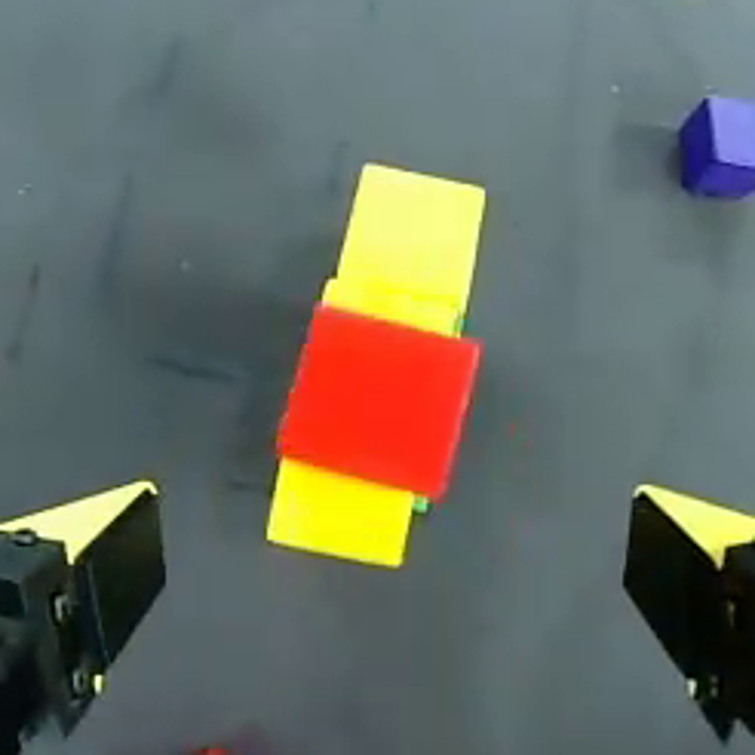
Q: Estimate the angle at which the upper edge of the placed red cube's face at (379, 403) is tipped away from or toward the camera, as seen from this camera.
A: Away by 4 deg
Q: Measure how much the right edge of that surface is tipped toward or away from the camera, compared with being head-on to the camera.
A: Away by 1 deg
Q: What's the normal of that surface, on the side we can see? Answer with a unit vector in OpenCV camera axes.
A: x=0.01, y=-0.11, z=-0.99
